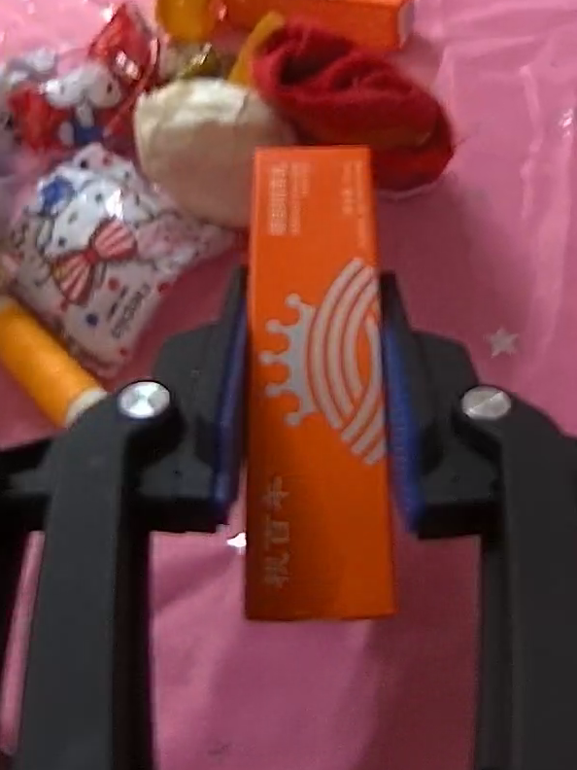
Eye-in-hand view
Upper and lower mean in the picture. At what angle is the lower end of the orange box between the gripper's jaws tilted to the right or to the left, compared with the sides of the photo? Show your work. Ends: lower x=318, y=622; upper x=315, y=146
Result: 0°
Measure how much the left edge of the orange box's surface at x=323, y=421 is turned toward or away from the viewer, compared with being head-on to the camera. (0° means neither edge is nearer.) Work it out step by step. Normal (right, down, forward): (-0.08, -0.24, -0.97)
Result: 1° away
